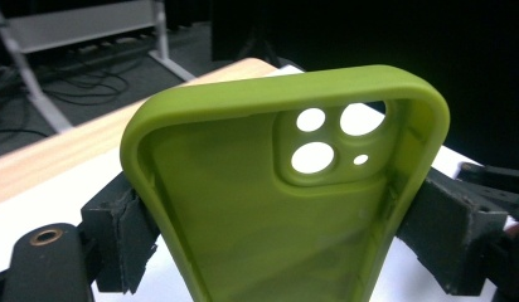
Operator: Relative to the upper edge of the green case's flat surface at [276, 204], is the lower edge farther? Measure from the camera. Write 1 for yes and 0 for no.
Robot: 1
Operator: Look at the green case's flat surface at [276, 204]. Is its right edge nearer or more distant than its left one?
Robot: More distant
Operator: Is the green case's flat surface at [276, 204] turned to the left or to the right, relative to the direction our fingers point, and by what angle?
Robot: To the right by 4 deg
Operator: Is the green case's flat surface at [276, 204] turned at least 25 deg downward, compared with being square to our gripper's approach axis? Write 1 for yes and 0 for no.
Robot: 0
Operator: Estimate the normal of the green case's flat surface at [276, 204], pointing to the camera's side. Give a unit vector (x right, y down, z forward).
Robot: (0.09, 0.53, -0.84)
